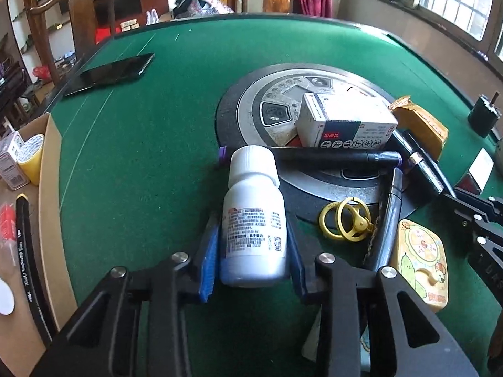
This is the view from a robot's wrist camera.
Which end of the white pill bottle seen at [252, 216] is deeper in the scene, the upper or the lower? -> upper
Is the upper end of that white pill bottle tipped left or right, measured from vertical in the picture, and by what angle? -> right by 2 degrees
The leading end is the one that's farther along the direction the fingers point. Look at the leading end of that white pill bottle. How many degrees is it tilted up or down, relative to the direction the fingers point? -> up by 35 degrees
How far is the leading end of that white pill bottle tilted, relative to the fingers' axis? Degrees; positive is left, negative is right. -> -2
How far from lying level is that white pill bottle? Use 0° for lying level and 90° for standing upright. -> 2 degrees
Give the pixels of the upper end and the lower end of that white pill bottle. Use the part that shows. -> [254, 145] and [249, 287]
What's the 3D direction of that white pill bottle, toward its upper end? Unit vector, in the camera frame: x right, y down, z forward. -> (0.03, -0.84, 0.53)
